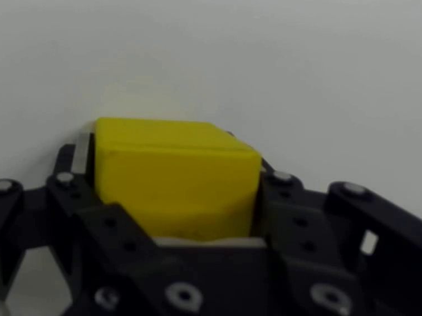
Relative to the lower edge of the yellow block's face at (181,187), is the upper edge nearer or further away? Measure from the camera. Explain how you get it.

Normal (right, down, forward): x=0.28, y=0.33, z=-0.90
Result: Nearer

